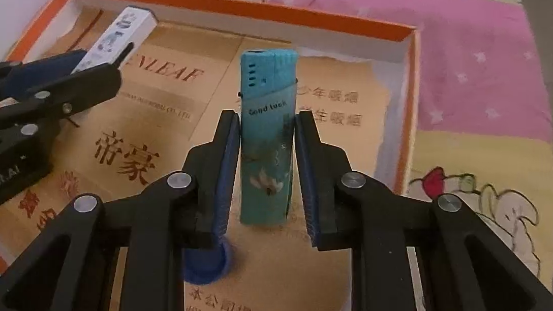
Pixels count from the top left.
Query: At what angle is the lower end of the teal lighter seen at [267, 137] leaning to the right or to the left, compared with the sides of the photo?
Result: to the left by 2°
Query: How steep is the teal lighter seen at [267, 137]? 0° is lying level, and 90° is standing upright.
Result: 47°
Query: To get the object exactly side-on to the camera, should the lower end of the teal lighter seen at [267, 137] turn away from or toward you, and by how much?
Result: turn it toward me by 27°
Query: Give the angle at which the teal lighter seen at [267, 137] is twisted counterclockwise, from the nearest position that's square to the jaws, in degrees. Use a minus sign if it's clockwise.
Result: -1
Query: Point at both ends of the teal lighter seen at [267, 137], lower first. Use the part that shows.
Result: [264, 225] and [269, 49]
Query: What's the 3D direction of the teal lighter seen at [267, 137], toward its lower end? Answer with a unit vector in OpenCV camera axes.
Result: x=-0.03, y=0.88, z=0.47
